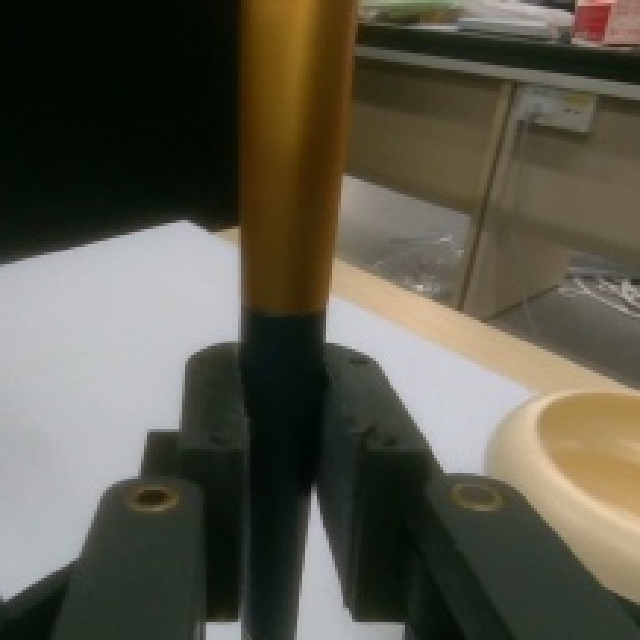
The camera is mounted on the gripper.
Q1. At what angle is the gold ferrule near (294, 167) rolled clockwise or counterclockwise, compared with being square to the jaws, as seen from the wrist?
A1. CW by 1 degree

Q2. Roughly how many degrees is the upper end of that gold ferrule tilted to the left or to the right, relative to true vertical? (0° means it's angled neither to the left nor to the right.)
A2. left by 1 degree

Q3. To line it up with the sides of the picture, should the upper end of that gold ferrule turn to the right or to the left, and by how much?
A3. turn it left by 4 degrees

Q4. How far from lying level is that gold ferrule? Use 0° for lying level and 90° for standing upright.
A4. 84 degrees

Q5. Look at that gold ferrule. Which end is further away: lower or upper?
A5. lower

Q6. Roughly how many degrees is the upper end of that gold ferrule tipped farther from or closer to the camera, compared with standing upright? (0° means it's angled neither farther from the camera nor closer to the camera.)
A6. farther by 6 degrees

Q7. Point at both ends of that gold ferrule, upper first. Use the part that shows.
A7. (307, 0) and (282, 313)

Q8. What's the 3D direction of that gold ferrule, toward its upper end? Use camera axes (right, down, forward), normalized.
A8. [0.09, -0.92, -0.39]

